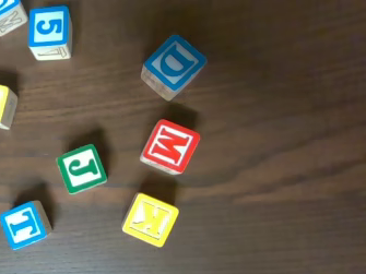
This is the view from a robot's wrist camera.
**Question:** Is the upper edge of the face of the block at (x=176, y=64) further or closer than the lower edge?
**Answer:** Further

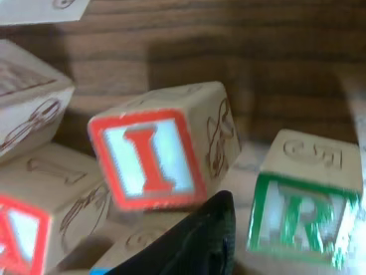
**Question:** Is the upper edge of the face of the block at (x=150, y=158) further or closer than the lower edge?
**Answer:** Closer

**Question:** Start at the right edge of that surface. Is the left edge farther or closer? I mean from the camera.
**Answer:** Farther

